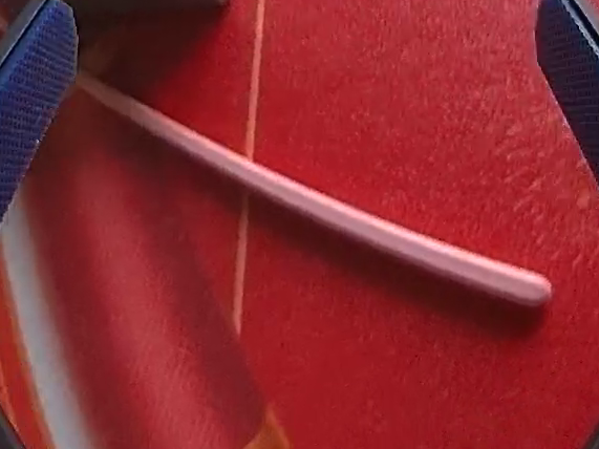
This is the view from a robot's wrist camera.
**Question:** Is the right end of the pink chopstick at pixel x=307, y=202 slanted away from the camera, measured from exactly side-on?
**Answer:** No

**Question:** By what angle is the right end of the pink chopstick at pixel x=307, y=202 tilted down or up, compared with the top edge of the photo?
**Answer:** Down by 25 degrees

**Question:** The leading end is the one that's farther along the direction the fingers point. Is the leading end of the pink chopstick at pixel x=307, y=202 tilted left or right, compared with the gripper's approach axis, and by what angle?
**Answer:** Left by 54 degrees

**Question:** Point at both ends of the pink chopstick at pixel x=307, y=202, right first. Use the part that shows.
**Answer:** x=550, y=295 and x=78, y=75

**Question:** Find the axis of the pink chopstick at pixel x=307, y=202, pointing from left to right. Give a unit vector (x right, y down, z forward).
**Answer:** (0.81, 0.43, -0.40)

